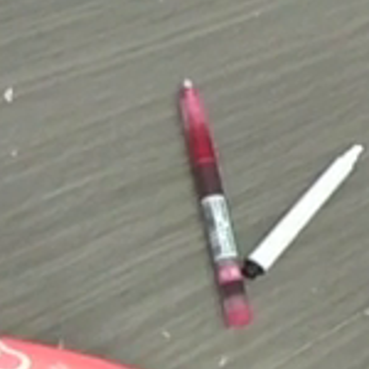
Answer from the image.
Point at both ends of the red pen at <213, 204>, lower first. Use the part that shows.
<240, 327> and <185, 80>
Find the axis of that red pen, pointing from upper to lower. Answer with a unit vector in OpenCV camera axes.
x=0.17, y=0.89, z=-0.43
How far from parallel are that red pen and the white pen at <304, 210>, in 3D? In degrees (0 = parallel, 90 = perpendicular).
48°
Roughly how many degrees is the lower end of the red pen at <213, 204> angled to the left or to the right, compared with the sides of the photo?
13° right
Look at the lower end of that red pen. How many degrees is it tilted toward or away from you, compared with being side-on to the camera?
24° toward
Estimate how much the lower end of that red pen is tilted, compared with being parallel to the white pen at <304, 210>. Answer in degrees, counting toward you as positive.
0
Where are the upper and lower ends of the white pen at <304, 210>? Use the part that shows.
<360, 146> and <245, 277>
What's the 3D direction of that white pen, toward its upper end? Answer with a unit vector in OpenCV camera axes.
x=0.61, y=-0.68, z=0.40
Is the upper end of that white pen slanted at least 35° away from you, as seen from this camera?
no
